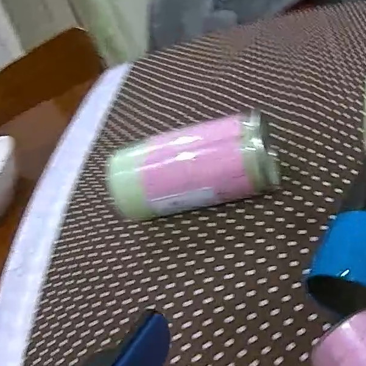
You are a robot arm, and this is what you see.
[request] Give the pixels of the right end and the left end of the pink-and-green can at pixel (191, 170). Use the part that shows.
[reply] (275, 148) and (108, 194)
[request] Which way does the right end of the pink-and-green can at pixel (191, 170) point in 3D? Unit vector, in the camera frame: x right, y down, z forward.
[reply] x=0.90, y=-0.23, z=-0.37
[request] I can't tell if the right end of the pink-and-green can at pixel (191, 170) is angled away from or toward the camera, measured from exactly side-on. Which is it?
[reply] Toward.
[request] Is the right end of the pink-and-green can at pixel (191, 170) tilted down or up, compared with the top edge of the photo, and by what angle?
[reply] Up by 15°.
